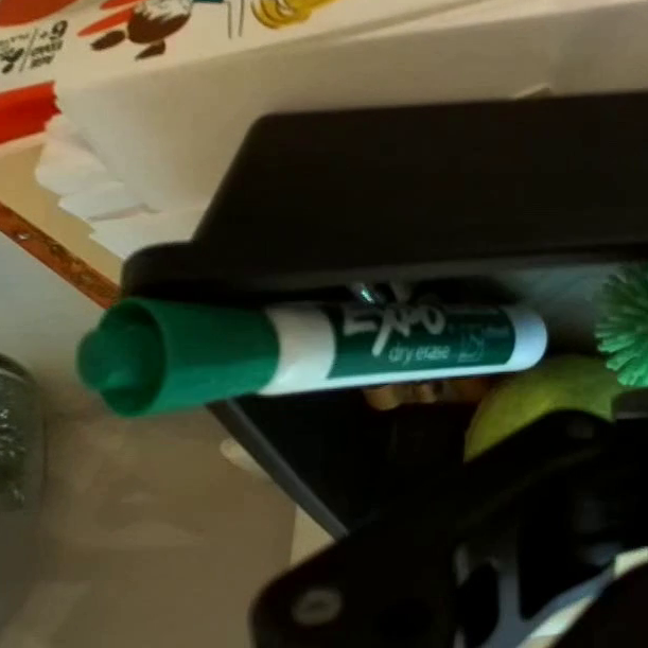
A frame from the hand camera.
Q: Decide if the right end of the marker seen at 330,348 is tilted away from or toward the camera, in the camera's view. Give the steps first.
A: Ends: right 547,336; left 74,363
Axis, left to right (right, down, forward): x=0.72, y=-0.01, z=0.70
Result: Away.
